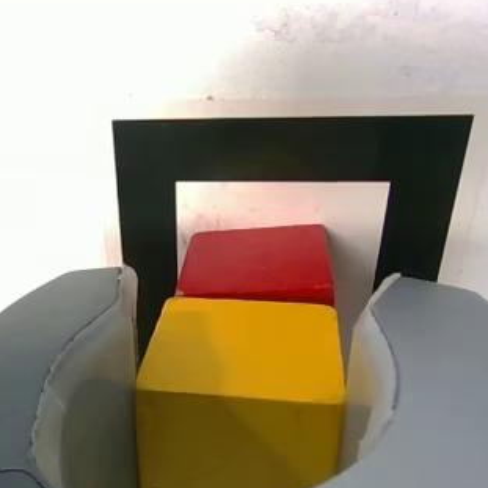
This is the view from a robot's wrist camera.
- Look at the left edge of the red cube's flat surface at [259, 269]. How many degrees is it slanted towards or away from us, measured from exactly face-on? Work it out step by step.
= Normal (right, down, forward): [-0.04, -0.92, -0.40]
Result: 3 deg away
